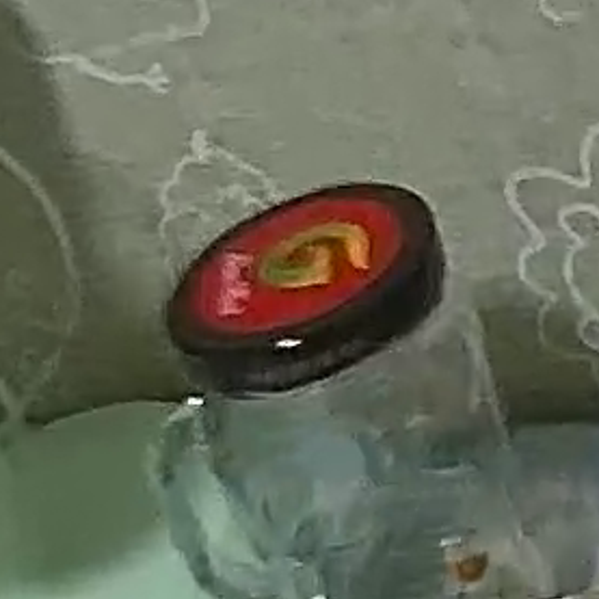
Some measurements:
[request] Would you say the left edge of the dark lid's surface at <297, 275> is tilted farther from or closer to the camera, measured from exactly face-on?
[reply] farther from the camera
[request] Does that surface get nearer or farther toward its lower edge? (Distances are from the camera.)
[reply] nearer
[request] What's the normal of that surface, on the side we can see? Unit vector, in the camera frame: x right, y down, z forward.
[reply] (-0.34, -0.79, -0.51)
